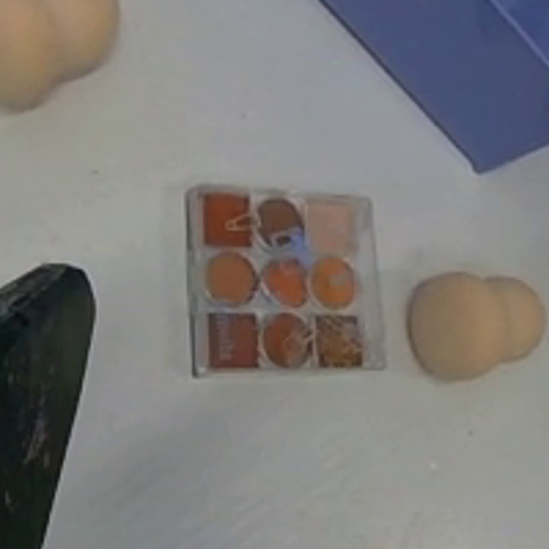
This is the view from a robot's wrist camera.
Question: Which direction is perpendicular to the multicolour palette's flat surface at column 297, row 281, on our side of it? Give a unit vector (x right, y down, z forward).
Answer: x=0.41, y=-0.23, z=-0.88

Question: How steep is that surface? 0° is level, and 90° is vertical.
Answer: 3°

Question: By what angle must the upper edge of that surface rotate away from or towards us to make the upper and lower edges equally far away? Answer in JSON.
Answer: {"turn": "towards", "degrees": 14}

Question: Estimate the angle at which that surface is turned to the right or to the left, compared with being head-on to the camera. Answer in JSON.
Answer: {"direction": "right", "degrees": 26}

